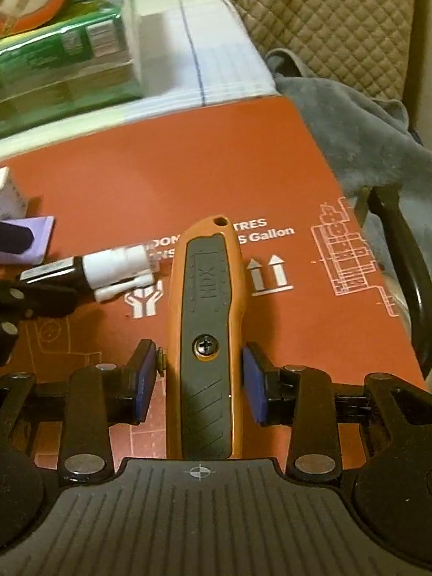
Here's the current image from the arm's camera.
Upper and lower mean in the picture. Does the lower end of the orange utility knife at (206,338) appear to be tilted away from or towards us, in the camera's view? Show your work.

Ends: lower (201,460); upper (210,215)
Axis, upper to lower (right, down, forward): x=-0.02, y=0.85, z=-0.52
Result: Towards.

